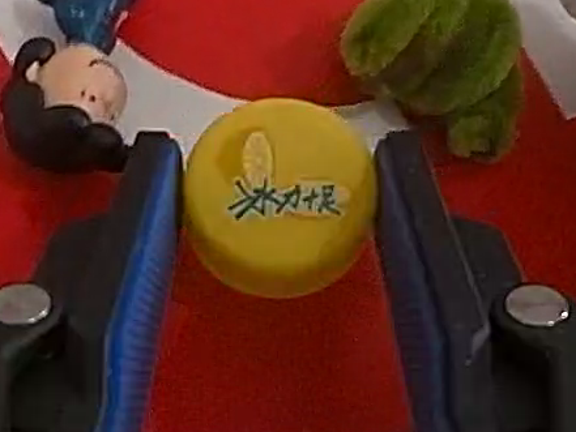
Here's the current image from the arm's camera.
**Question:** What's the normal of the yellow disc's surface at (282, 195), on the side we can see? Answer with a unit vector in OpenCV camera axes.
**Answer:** x=0.04, y=-0.19, z=-0.98

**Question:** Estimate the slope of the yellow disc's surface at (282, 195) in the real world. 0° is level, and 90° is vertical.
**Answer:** 10°

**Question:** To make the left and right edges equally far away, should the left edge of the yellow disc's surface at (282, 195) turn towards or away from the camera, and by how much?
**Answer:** turn it away from the camera by 2°

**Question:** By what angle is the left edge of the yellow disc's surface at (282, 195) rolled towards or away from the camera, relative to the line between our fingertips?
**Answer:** towards by 1°

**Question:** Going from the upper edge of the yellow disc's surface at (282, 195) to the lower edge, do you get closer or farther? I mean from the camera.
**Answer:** closer

